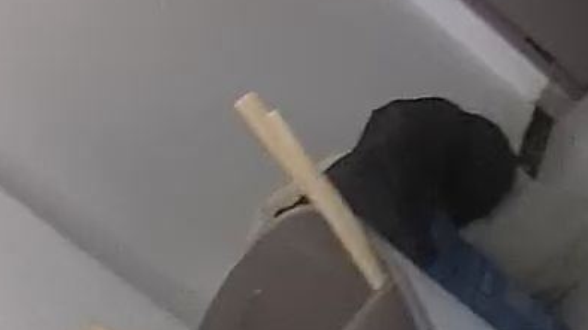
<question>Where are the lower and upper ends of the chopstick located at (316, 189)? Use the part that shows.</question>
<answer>(388, 284) and (245, 94)</answer>
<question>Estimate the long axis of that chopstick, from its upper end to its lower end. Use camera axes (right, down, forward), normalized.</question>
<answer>[0.61, 0.79, 0.09]</answer>
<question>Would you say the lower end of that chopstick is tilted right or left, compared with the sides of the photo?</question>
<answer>right</answer>
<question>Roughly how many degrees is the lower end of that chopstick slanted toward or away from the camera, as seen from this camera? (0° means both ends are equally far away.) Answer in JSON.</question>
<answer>{"direction": "away", "degrees": 7}</answer>
